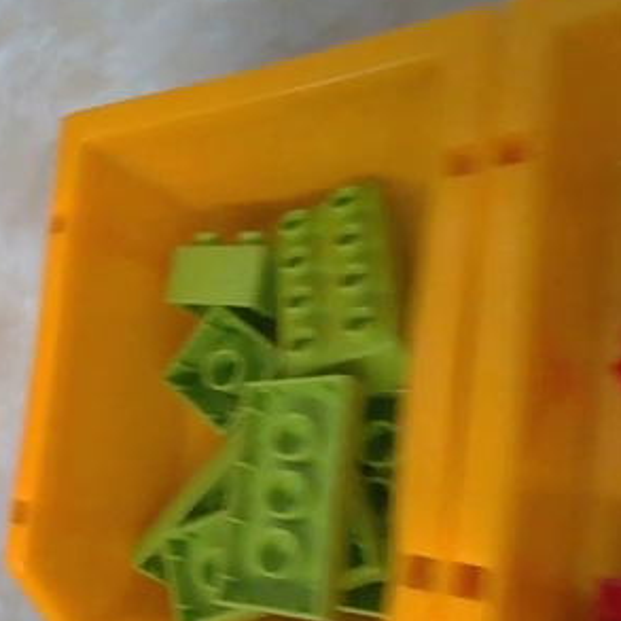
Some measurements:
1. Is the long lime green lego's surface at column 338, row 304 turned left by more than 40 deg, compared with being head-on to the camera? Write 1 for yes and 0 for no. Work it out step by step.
Normal (right, down, forward): [-0.42, -0.50, -0.76]
Result: 0
